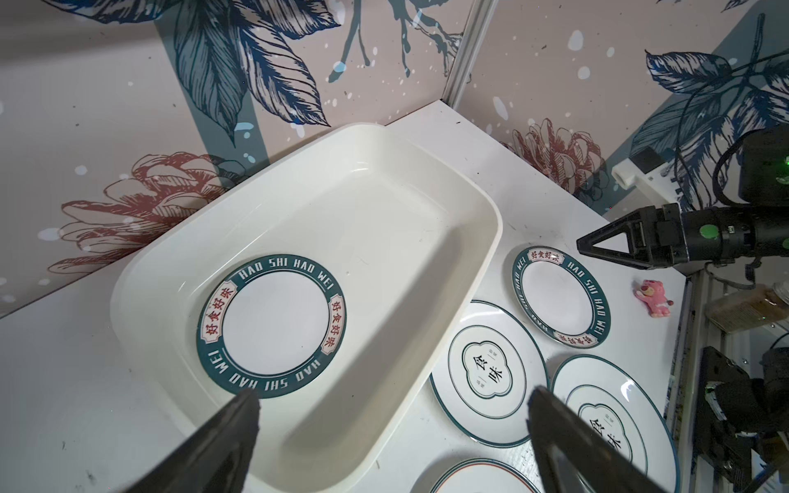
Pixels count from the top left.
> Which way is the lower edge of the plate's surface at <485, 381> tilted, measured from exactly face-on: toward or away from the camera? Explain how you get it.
Normal (right, down, forward): x=0.17, y=-0.55, z=-0.81
Result: toward
